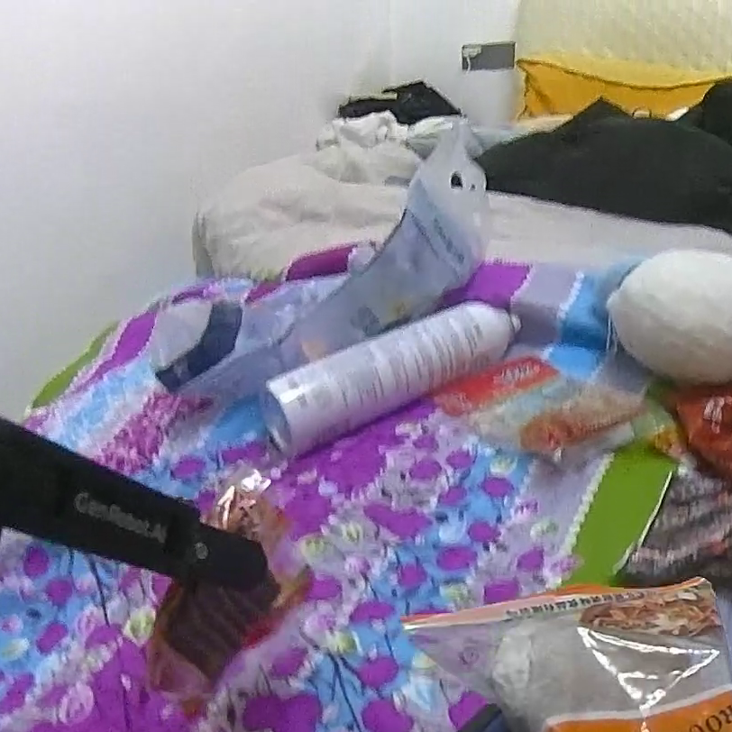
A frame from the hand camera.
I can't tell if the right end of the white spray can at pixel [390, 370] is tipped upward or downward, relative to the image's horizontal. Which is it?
Up

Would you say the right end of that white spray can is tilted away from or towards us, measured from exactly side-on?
Away

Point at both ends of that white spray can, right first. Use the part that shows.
[516, 317] and [267, 430]

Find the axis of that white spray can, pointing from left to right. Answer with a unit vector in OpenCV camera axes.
(0.83, -0.36, 0.42)

